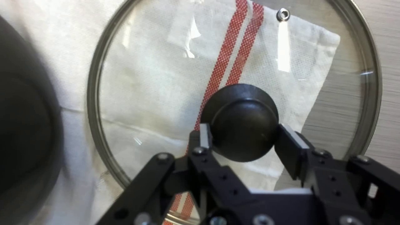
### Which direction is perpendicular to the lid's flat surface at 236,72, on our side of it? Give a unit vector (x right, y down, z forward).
[0.00, 0.25, -0.97]

